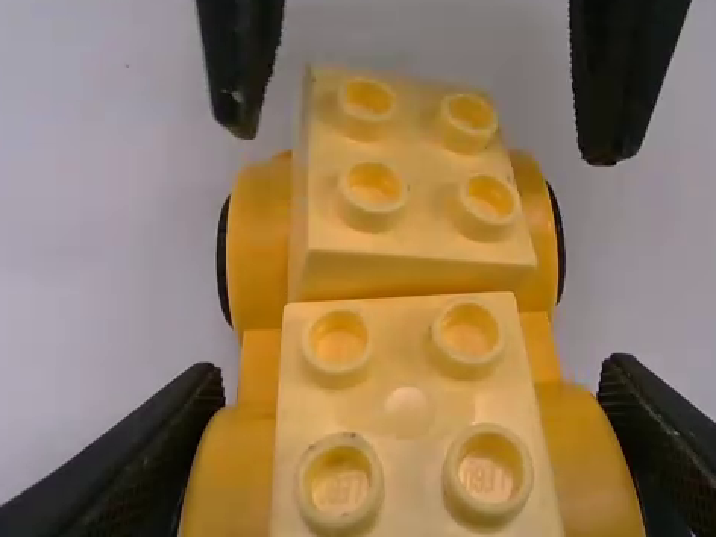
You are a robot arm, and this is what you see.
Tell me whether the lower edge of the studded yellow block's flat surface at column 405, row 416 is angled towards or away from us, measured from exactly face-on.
Towards.
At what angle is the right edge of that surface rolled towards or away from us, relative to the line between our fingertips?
Away by 5°.
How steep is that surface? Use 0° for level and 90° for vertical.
4°.
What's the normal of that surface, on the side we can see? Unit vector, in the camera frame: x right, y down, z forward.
(0.02, -0.55, -0.84)
